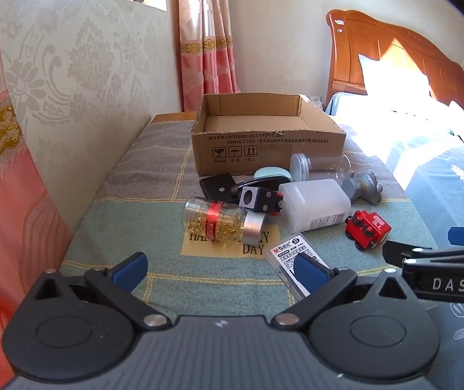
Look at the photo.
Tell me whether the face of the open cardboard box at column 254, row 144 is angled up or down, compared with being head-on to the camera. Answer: Down
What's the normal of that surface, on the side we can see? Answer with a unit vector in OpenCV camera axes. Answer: (0.07, 0.66, -0.75)
